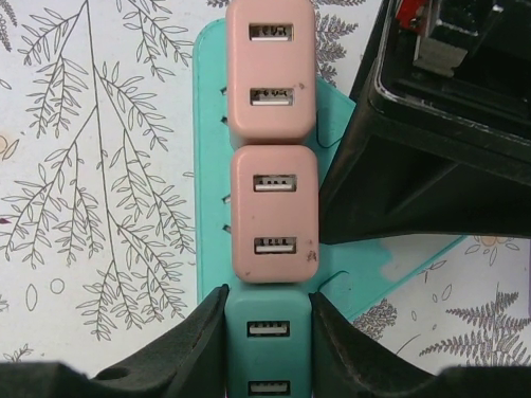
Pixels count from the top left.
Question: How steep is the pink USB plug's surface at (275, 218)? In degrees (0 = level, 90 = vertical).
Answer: 10°

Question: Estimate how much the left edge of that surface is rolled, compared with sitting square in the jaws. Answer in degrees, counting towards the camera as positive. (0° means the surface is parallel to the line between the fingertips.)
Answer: 5

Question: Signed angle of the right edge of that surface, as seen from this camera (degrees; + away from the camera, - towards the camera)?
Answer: 5

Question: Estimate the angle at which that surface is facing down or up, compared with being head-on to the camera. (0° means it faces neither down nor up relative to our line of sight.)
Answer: 2° up

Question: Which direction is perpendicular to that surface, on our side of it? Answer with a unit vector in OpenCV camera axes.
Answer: x=0.07, y=-0.07, z=-1.00

